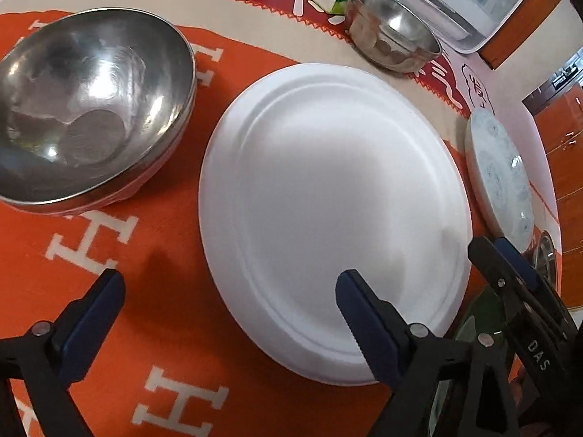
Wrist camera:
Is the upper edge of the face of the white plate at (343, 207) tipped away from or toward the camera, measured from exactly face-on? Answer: Away.
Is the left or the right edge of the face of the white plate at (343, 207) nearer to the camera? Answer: Left.
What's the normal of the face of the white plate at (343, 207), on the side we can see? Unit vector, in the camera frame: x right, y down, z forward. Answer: [0.34, -0.20, -0.92]
